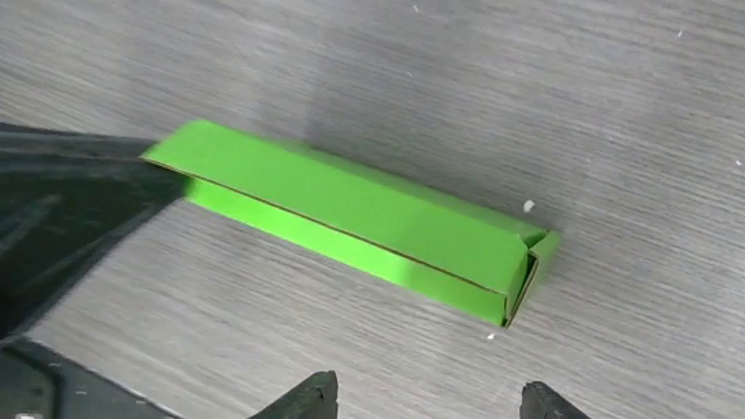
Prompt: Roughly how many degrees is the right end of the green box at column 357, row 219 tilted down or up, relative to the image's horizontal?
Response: 21 deg down.

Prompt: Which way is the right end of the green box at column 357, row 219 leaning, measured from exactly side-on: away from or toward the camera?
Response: Toward.

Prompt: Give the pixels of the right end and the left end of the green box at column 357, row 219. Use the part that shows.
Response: column 538, row 290 and column 148, row 137

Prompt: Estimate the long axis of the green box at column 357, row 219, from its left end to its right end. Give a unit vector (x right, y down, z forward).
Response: (0.86, 0.32, -0.40)

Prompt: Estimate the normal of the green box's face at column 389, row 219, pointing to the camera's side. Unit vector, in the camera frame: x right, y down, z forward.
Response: (-0.09, -0.70, -0.70)

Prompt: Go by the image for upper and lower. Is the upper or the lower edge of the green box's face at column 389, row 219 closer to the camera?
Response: Lower.

